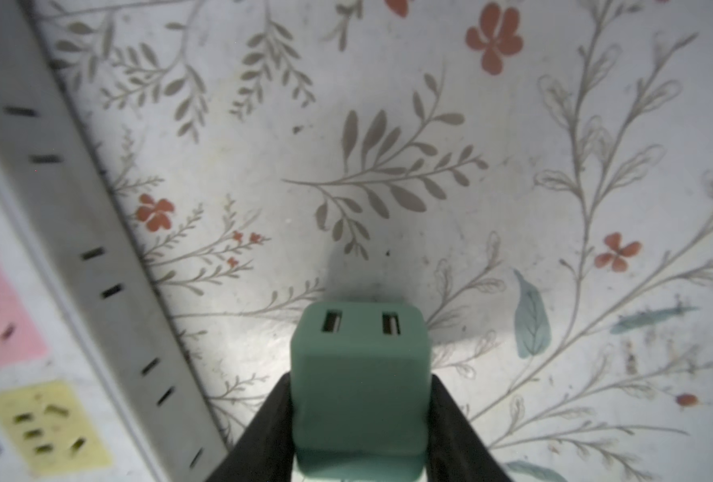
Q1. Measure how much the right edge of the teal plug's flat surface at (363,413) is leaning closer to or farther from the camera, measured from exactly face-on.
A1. 2 degrees farther.

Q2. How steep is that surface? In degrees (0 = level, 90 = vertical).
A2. 8 degrees.

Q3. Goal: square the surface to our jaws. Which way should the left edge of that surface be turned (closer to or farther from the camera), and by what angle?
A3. 0 degrees.

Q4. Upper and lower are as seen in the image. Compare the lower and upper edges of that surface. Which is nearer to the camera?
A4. Upper.

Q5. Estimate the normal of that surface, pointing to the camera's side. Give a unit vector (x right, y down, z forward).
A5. (0.00, 0.18, -0.98)

